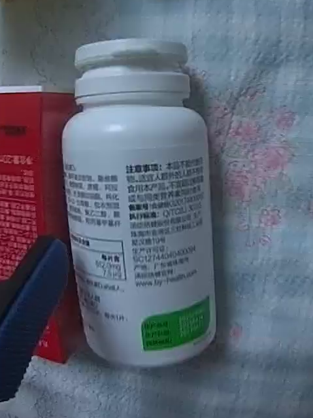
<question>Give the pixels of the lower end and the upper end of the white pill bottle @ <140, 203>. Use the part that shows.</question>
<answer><153, 367> and <136, 38></answer>
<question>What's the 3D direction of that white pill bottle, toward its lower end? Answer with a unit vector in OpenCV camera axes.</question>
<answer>(0.04, 0.99, 0.15)</answer>
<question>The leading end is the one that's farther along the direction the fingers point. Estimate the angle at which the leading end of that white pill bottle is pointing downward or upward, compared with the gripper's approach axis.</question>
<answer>up by 74°</answer>
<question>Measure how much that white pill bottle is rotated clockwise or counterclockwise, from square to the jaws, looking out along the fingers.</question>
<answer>CCW by 2°</answer>
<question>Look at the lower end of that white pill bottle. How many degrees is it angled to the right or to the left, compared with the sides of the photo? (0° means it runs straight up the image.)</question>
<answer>right by 3°</answer>
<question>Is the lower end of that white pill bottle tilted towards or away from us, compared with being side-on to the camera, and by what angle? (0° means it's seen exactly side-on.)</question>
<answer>away by 9°</answer>
